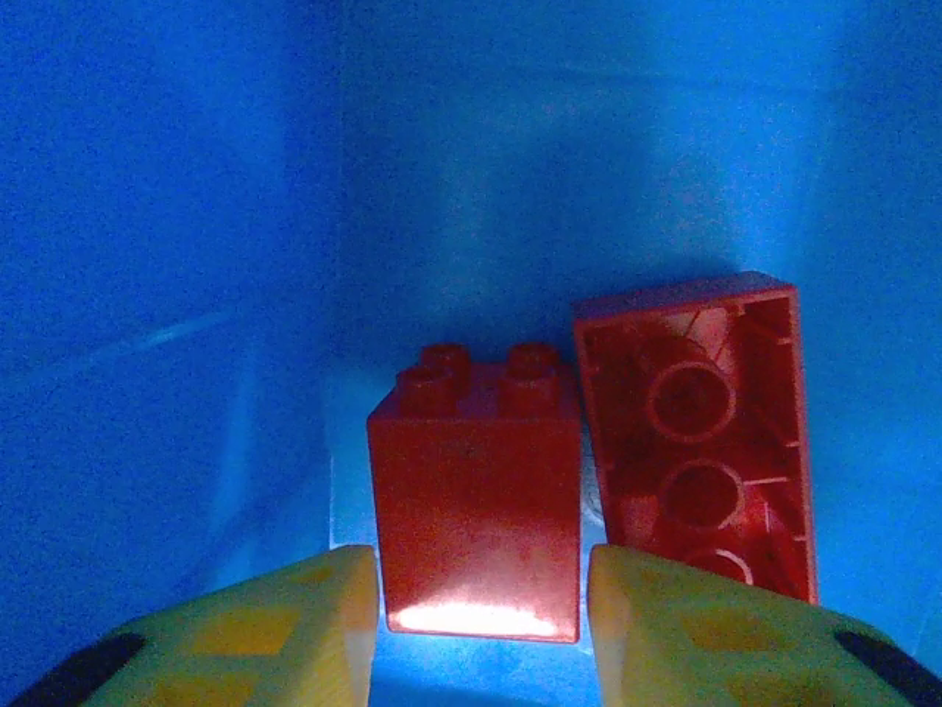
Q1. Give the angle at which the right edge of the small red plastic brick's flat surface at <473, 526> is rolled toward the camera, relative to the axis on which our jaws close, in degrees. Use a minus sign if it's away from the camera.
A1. 5

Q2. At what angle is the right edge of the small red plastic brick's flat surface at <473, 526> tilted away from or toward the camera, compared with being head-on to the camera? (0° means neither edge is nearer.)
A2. 7° toward.

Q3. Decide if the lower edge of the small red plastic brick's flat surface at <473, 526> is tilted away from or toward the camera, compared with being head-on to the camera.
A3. Away.

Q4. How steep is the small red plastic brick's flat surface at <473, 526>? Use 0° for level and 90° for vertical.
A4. 3°.

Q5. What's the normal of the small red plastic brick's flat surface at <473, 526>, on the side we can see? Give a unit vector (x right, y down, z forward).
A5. [-0.11, 0.22, -0.97]

